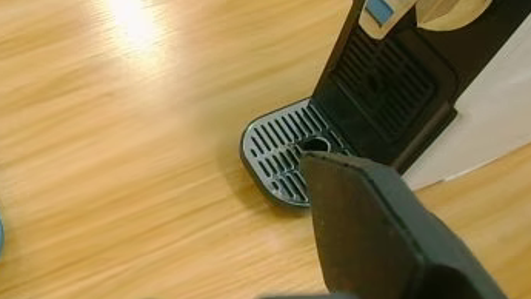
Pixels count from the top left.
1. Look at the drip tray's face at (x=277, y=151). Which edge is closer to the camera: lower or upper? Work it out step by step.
Normal (right, down, forward): [0.21, -0.54, -0.81]
Result: lower
